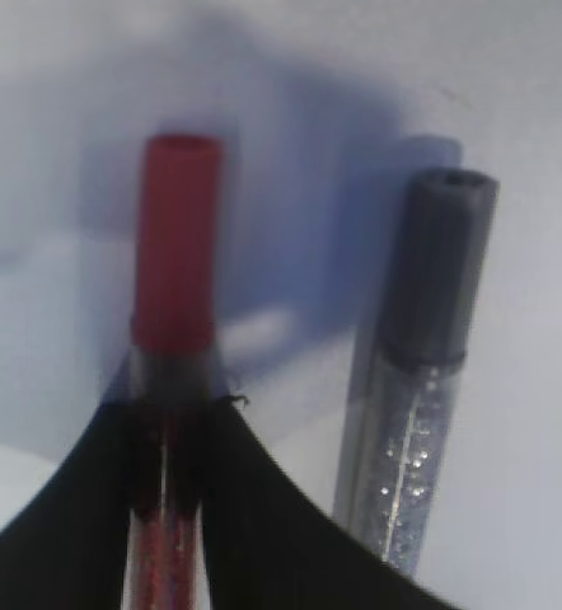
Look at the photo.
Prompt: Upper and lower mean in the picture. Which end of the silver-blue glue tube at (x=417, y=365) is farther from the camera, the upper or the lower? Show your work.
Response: Ends: upper (x=456, y=169); lower (x=379, y=565)
Axis, lower to upper (right, down, forward): x=0.07, y=-0.89, z=-0.46
Result: lower

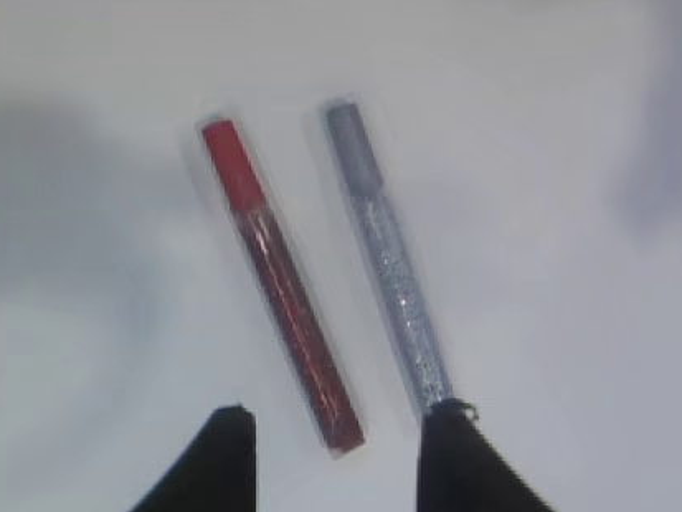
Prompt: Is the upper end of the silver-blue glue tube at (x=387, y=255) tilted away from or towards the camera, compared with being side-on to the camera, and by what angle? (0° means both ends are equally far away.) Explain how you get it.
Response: Ends: upper (x=338, y=101); lower (x=438, y=410)
Axis, lower to upper (right, down, forward): x=-0.31, y=-0.95, z=-0.05
Result: 4° towards

